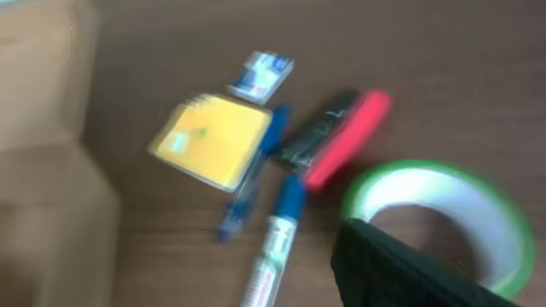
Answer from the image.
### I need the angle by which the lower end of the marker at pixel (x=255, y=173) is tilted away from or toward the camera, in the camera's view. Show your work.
Ends: lower (x=223, y=242); upper (x=286, y=105)
Axis, upper to lower (right, down, forward): [-0.38, 0.83, -0.41]
Result: Toward the camera by 21 degrees

